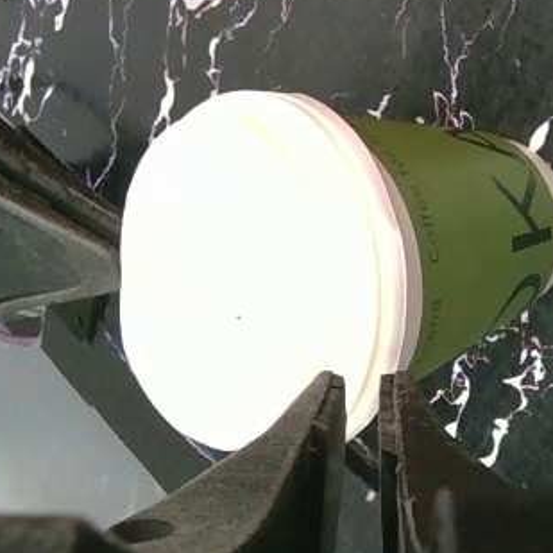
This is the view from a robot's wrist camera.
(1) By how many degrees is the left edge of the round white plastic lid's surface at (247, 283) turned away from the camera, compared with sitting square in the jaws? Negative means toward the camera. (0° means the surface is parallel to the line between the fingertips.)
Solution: 29
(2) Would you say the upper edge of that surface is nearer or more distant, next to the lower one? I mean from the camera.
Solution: nearer
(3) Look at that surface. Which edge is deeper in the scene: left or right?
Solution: left
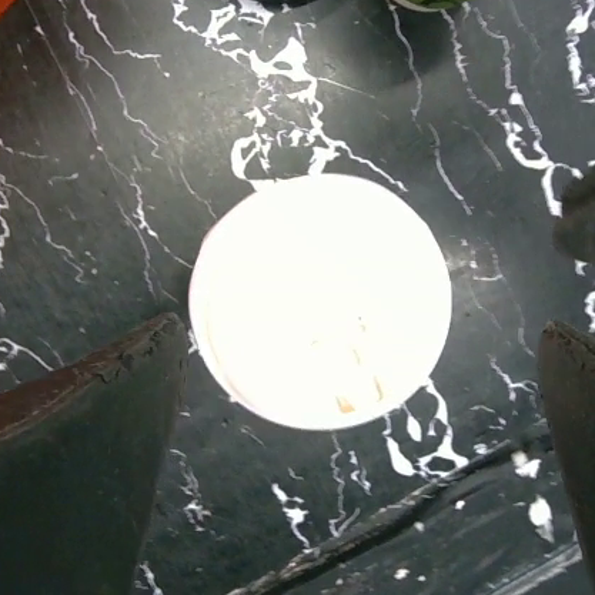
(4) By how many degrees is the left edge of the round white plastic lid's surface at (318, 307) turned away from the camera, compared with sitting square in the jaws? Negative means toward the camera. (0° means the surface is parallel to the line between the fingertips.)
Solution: -9
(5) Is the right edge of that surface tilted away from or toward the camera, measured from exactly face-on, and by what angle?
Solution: away by 5°
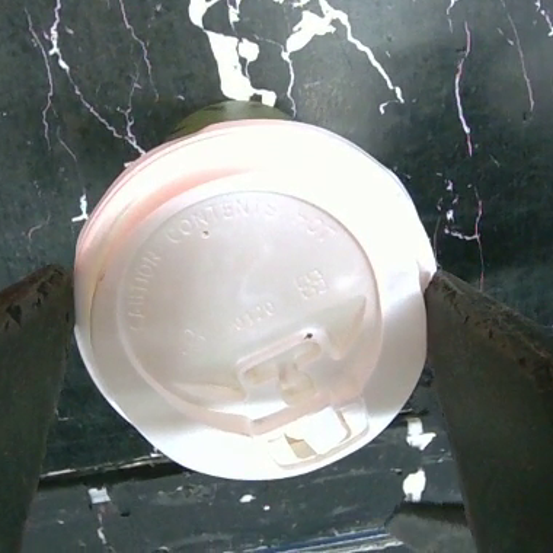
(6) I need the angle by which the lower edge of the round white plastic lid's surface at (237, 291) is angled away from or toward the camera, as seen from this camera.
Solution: away by 24°
